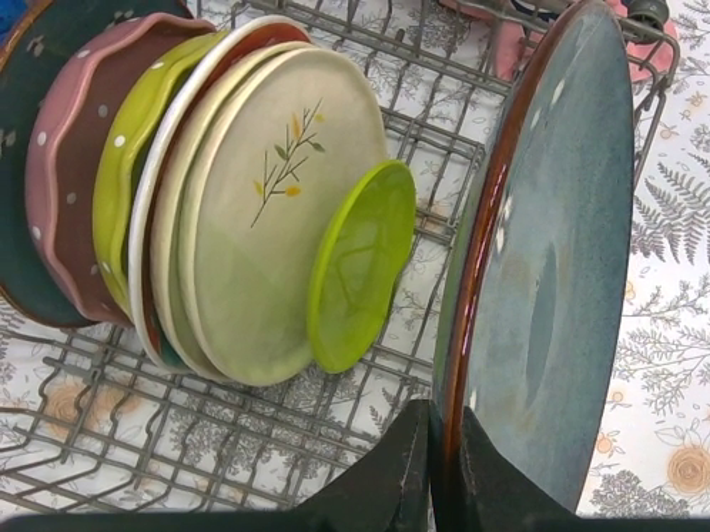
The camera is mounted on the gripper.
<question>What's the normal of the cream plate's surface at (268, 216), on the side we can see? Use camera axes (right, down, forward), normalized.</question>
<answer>x=0.86, y=0.26, z=-0.44</answer>
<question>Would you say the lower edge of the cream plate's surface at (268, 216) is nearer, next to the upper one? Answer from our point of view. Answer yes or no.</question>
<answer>no</answer>
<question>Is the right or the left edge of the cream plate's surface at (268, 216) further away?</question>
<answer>right</answer>
